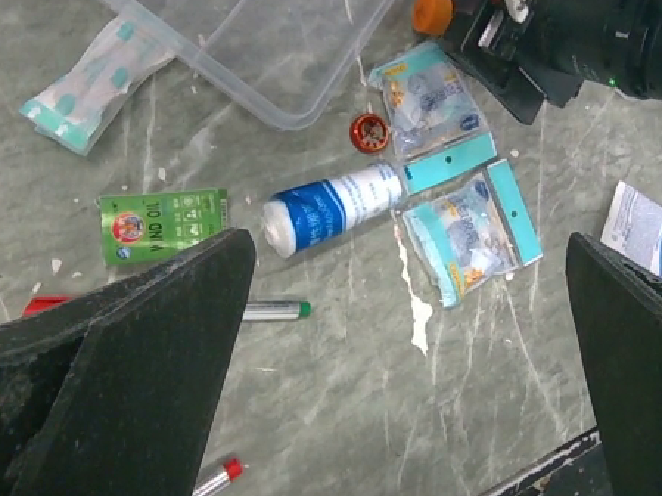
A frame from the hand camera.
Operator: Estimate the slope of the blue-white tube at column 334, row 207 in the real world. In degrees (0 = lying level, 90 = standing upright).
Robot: 1 deg
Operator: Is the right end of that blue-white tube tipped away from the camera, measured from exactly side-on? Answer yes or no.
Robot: Yes
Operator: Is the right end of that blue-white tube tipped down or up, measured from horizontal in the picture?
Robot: Up
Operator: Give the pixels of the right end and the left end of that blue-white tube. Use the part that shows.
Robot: column 401, row 182 and column 264, row 232
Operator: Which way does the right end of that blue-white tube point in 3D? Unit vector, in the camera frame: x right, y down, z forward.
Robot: [0.86, -0.35, 0.39]
